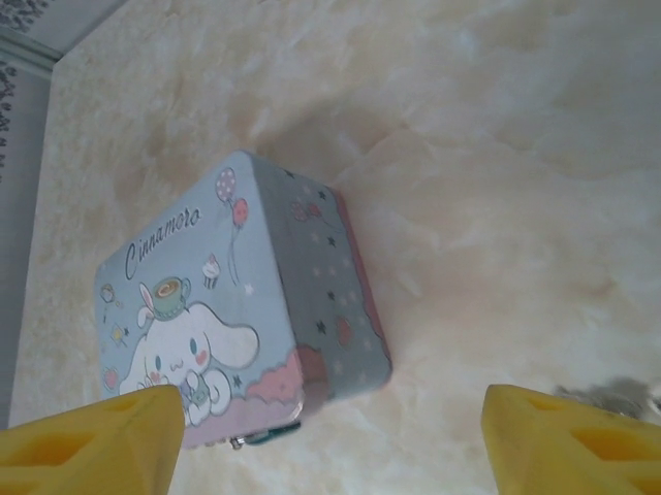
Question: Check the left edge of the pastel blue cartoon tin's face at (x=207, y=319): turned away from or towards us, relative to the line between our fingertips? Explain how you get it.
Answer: Normal (right, down, forward): [-0.61, -0.11, -0.78]
Line between the fingertips: [1.00, 0.00, 0.00]
Result: Away

